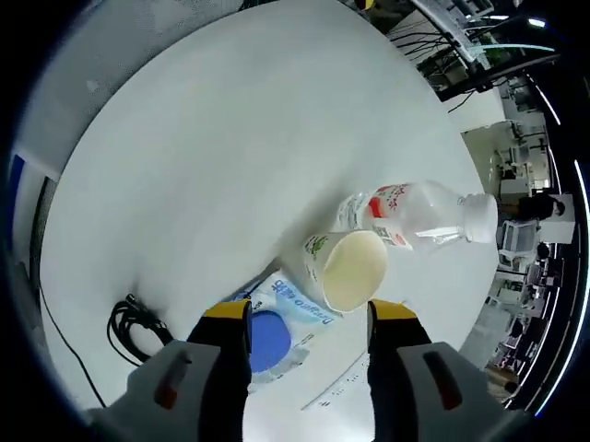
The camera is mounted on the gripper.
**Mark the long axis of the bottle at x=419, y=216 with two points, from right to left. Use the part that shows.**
x=497, y=224 and x=338, y=210

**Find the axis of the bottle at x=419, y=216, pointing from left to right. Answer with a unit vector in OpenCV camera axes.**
x=0.45, y=0.09, z=-0.89

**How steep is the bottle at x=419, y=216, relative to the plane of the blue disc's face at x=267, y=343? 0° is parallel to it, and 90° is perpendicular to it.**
76°.

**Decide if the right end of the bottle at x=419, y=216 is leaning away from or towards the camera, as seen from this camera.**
Towards.

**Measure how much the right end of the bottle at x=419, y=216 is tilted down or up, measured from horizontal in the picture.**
5° down.

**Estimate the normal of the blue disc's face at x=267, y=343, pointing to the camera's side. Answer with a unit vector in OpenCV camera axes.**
x=0.24, y=0.01, z=-0.97

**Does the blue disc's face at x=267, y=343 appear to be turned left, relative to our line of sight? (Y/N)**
N

